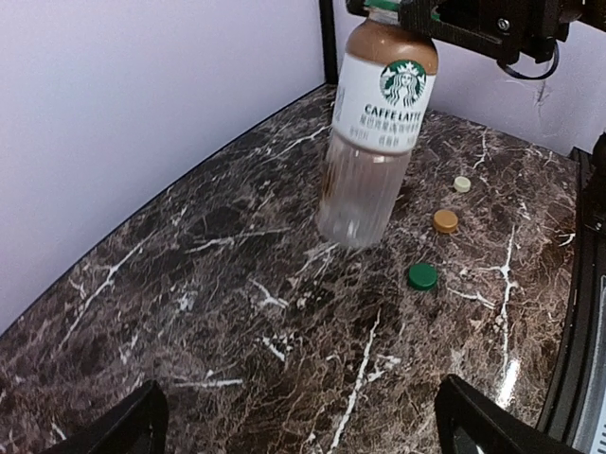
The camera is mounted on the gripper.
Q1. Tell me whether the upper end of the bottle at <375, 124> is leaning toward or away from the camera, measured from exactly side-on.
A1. toward

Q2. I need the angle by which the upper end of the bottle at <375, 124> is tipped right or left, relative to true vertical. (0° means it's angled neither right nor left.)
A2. 9 degrees right

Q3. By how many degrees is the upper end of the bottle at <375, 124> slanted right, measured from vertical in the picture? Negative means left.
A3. 11

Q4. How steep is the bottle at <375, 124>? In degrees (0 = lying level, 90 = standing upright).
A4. 80 degrees

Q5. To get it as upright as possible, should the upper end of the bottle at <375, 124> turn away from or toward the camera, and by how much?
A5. turn it 5 degrees toward the camera

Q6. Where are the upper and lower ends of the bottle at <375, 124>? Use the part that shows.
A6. <397, 0> and <348, 246>

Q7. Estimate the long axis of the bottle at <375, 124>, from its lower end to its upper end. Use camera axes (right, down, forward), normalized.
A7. x=0.07, y=-0.73, z=-0.68

